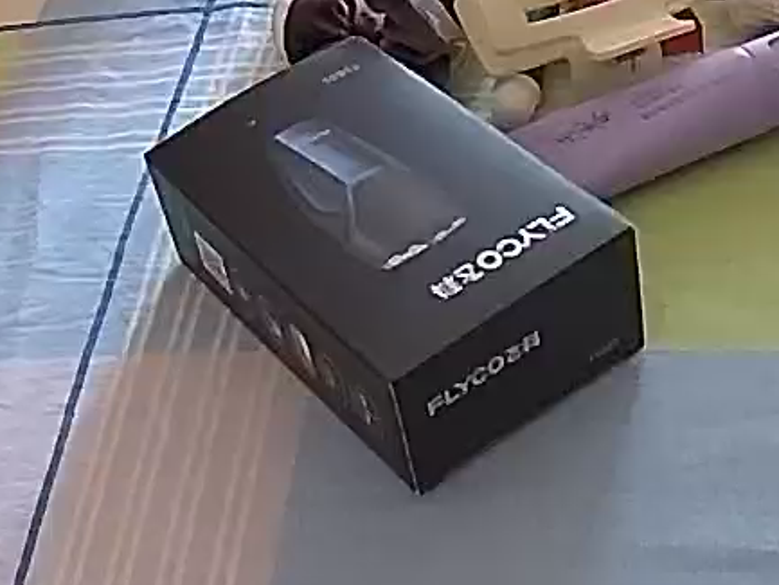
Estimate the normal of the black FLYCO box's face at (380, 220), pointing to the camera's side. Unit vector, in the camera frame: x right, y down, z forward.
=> [-0.14, -0.69, -0.71]
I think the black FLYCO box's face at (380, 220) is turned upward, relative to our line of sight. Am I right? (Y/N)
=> Y
